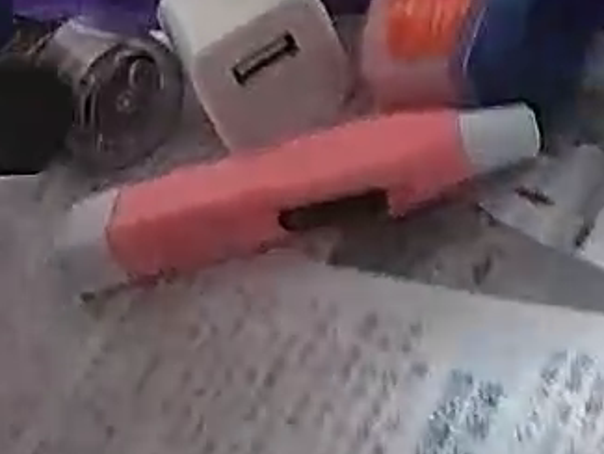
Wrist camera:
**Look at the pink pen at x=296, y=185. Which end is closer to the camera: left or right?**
Right.

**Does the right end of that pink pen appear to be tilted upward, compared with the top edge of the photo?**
Yes.

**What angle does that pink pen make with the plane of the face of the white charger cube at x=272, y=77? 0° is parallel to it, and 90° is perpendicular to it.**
24 degrees.

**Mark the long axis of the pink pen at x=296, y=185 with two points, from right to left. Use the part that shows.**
x=536, y=118 and x=61, y=259

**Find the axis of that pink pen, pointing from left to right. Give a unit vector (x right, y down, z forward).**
x=0.91, y=-0.24, z=-0.33

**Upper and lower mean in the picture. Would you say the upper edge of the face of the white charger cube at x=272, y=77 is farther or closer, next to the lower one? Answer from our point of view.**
Closer.

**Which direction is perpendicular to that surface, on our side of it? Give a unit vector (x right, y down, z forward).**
x=0.26, y=0.47, z=-0.84

